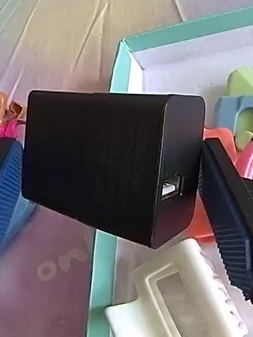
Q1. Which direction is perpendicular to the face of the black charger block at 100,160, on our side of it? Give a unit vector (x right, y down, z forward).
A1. [-0.50, 0.10, -0.86]

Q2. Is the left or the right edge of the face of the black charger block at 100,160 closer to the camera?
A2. right

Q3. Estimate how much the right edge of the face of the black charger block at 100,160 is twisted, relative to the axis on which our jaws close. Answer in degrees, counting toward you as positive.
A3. 34

